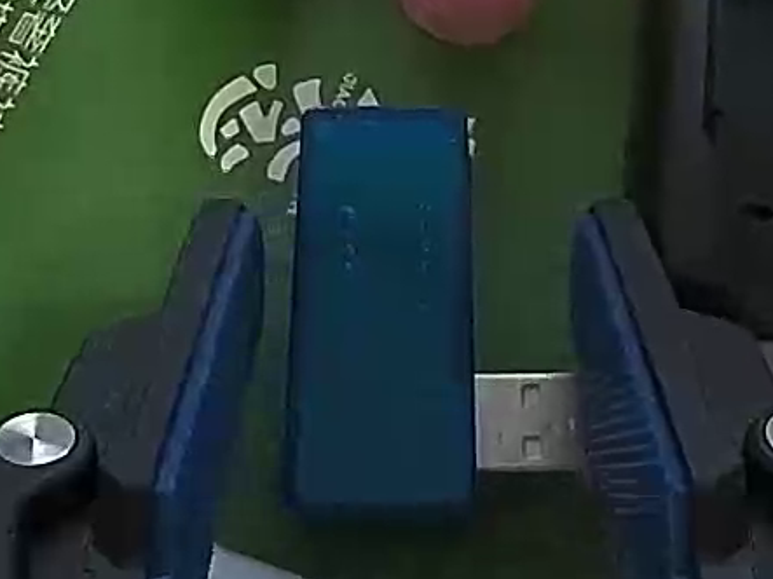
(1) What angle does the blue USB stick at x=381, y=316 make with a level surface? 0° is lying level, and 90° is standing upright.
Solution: 3 deg
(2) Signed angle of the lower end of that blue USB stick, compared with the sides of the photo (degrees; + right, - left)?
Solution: 2
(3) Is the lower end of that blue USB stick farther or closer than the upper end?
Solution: closer
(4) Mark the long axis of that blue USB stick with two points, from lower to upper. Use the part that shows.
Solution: x=387, y=526 and x=376, y=105
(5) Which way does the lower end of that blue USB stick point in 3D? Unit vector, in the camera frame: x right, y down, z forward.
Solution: (0.03, 0.95, -0.31)
